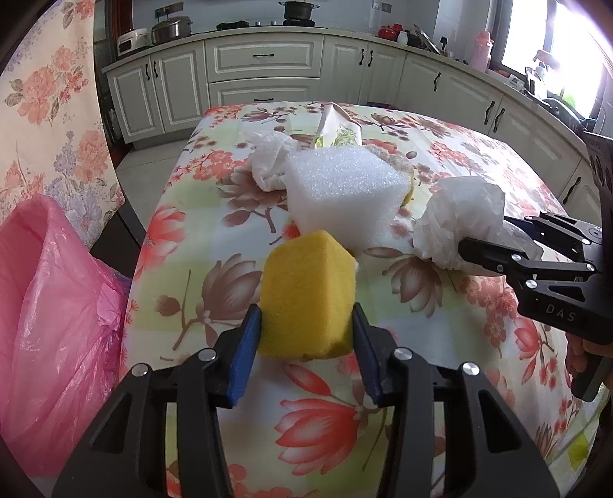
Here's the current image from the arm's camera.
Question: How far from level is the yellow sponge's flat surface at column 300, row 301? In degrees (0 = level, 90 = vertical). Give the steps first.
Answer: Normal (right, down, forward): (-0.47, -0.45, -0.76)
Up: (0.07, -0.59, -0.80)
Result: 32 degrees

